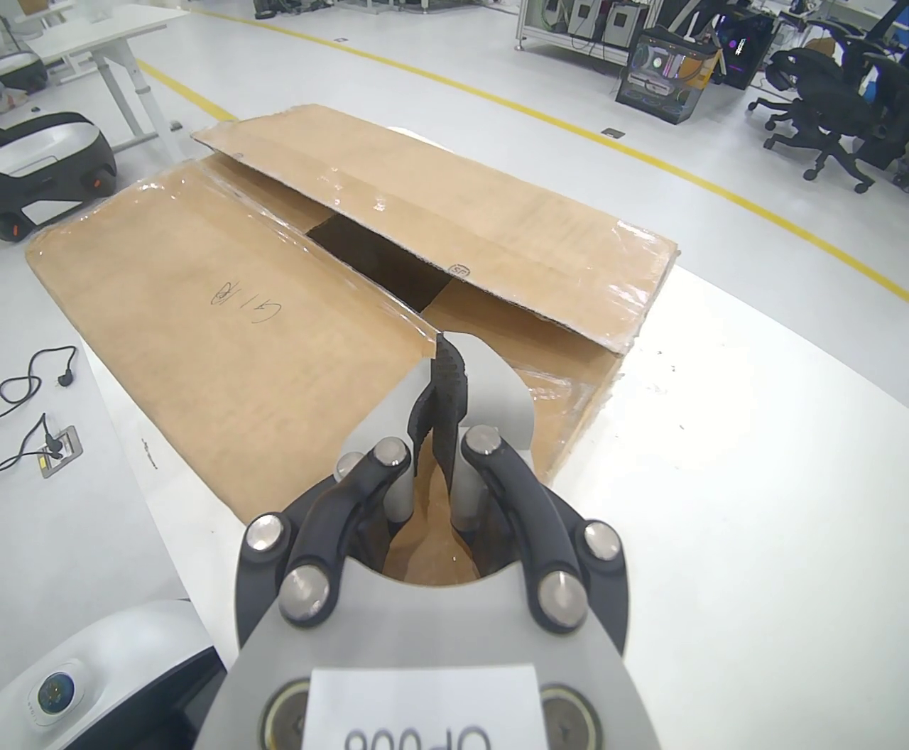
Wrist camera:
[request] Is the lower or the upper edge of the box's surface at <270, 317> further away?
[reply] upper
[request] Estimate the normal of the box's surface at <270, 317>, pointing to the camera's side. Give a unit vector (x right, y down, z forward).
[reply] [0.07, -0.53, -0.85]
